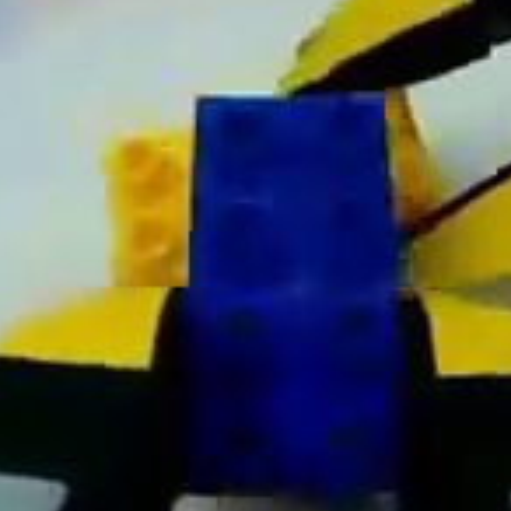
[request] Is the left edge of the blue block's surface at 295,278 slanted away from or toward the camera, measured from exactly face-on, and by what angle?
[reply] 5° toward
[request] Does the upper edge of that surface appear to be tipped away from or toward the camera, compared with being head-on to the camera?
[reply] Away
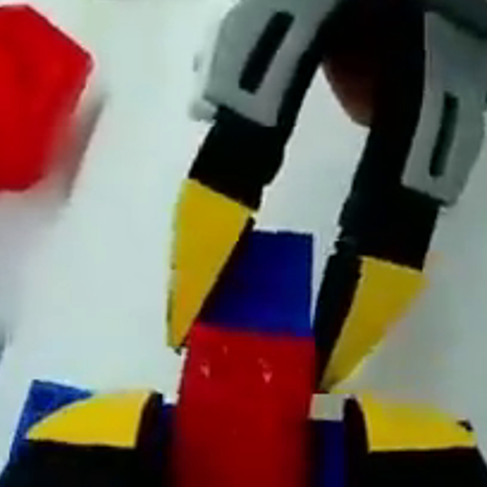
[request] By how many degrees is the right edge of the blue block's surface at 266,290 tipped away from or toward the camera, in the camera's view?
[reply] 4° away
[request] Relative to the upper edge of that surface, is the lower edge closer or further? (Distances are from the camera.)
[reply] Closer
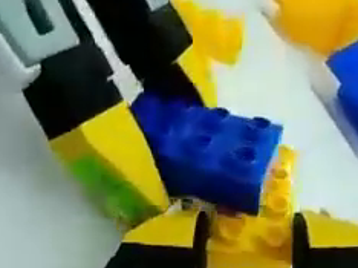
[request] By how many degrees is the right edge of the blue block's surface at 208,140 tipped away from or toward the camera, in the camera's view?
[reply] 6° toward
